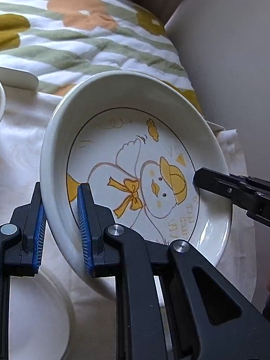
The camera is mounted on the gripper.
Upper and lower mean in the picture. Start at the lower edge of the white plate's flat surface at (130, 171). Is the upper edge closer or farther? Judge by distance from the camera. Farther
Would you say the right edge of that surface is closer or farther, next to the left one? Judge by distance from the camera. Farther
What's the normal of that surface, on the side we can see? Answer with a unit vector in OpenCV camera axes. [0.60, -0.13, -0.79]
